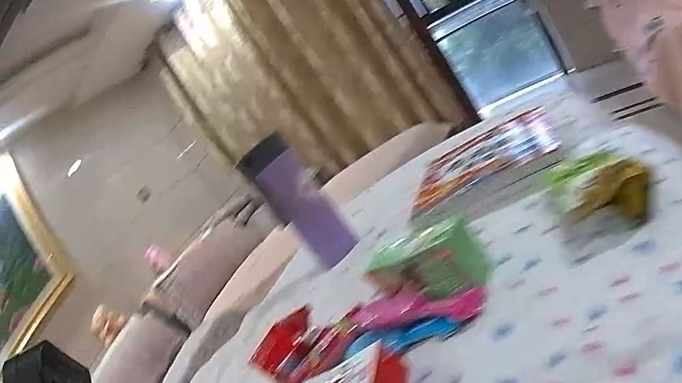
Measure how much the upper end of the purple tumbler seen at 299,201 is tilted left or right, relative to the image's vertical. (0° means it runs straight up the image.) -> left by 39 deg
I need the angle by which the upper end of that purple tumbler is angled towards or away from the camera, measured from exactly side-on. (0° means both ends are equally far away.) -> towards the camera by 5 deg
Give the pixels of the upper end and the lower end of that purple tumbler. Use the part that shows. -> 255,146 and 345,256
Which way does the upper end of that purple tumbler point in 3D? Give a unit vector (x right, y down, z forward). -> (-0.63, -0.76, -0.13)
